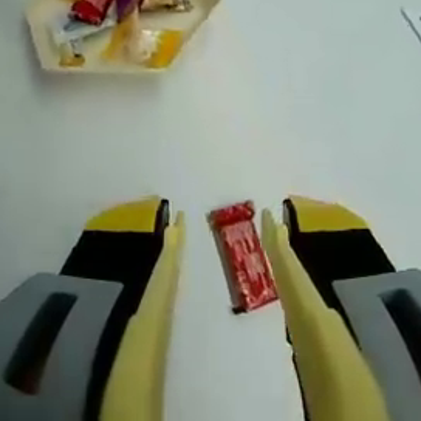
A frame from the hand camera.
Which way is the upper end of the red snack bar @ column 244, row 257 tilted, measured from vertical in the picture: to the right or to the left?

left

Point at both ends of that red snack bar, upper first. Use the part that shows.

column 229, row 205 and column 260, row 308

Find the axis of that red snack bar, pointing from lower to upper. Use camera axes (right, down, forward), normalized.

[-0.24, -0.95, 0.20]

